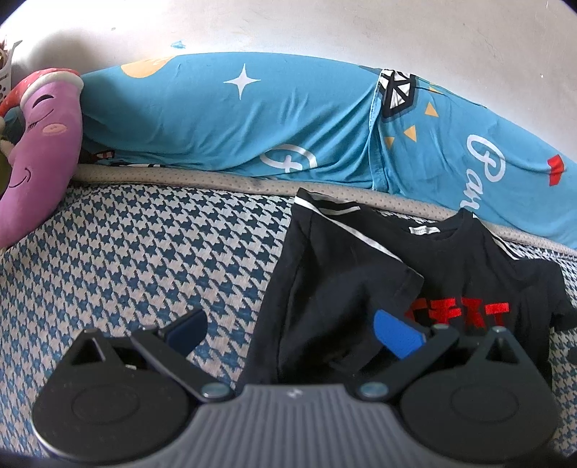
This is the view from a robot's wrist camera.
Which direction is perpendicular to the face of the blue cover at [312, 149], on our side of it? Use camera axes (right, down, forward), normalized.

x=-0.13, y=0.41, z=-0.90

